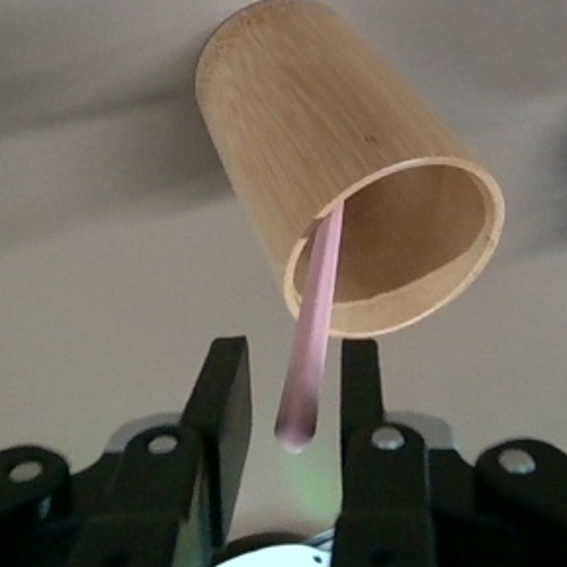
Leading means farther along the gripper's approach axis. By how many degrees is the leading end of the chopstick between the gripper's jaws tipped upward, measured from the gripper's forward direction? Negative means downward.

12

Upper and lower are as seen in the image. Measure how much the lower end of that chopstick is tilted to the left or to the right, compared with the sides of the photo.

to the left by 10°

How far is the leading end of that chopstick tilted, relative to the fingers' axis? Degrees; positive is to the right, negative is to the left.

4

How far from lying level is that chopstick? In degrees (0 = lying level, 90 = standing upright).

60°

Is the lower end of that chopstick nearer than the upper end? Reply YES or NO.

YES

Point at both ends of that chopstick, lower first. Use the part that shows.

column 292, row 451 and column 334, row 204

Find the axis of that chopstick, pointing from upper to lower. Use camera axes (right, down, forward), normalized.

[-0.13, 0.53, -0.83]

